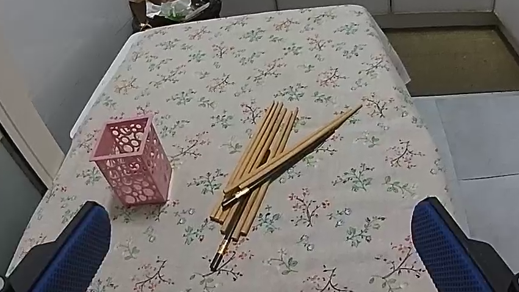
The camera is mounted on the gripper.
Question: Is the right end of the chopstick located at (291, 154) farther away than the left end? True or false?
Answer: true

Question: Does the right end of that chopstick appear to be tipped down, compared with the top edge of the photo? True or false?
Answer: false

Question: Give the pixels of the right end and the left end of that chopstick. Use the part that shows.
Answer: (362, 105) and (220, 201)

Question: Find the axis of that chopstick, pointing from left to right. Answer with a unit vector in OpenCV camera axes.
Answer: (0.78, -0.49, 0.38)

